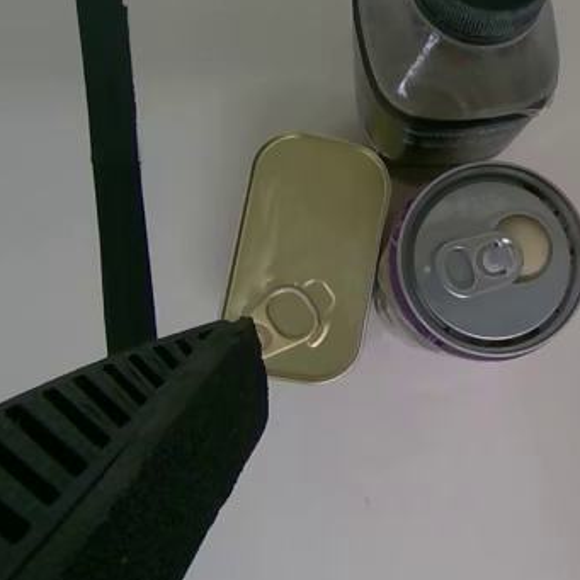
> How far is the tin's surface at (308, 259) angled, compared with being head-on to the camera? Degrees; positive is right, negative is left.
-5
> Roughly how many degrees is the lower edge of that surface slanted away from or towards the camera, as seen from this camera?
5° towards
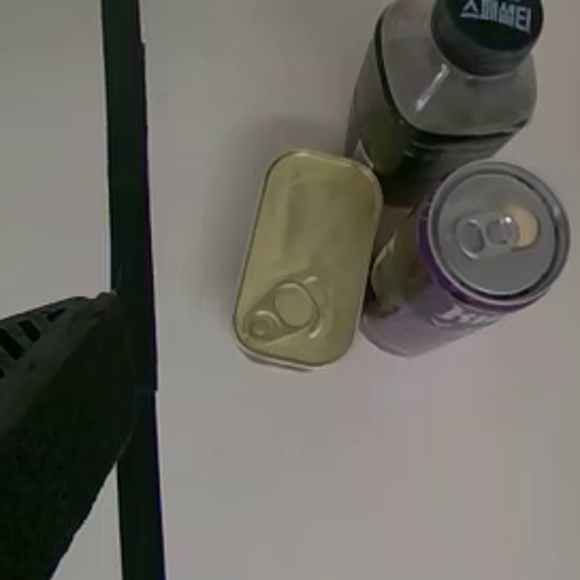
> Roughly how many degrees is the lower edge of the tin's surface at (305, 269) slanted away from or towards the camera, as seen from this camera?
11° towards
